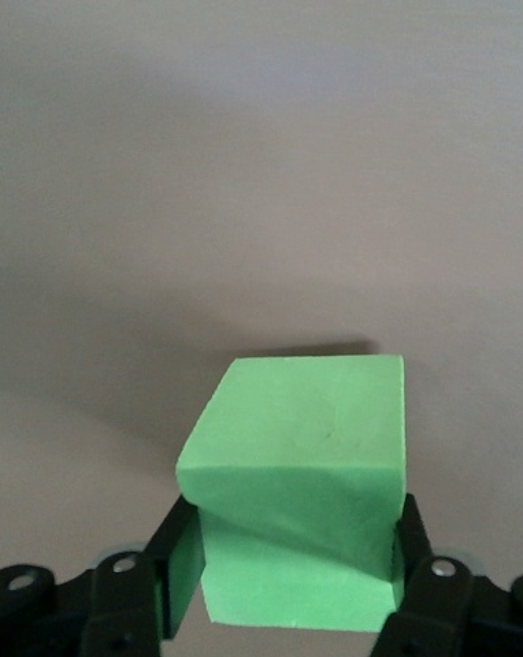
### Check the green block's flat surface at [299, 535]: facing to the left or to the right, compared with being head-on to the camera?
To the left

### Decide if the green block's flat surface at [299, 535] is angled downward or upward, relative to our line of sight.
Downward

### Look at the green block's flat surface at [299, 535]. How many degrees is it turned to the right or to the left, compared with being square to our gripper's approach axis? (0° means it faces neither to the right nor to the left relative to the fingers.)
To the left by 4 degrees

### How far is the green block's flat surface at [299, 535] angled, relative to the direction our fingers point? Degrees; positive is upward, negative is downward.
-18

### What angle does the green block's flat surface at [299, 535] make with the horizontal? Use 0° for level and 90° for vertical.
2 degrees

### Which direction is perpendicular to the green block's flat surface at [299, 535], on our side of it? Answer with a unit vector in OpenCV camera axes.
x=-0.19, y=0.39, z=-0.90

